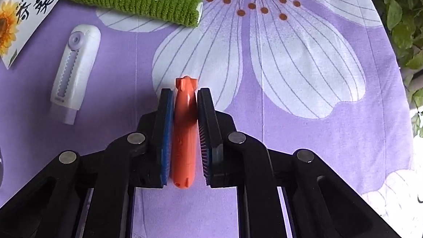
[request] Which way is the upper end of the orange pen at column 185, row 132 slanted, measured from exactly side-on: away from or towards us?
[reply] towards us
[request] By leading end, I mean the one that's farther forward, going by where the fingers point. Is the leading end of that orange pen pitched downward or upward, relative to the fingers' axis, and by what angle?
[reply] 73° upward
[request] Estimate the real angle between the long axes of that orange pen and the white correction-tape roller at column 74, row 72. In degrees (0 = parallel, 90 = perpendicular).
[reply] 21°
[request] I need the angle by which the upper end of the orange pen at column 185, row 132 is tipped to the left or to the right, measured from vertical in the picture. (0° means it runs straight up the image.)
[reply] 2° to the right
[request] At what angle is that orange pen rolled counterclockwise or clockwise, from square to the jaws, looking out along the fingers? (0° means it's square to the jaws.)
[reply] 1° clockwise
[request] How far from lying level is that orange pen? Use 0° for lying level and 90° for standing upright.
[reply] 23°
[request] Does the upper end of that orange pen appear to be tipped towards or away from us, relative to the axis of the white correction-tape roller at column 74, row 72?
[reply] towards us
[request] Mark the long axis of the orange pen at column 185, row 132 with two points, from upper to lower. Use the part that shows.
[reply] column 186, row 76 and column 183, row 188
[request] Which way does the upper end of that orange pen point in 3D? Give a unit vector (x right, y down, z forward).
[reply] [0.04, -0.94, -0.33]
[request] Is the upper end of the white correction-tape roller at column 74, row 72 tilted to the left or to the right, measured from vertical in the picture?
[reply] to the right
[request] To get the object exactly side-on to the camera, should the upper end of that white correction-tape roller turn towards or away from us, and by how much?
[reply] turn it 4° towards us
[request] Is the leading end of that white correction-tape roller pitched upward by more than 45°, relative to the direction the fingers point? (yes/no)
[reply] yes
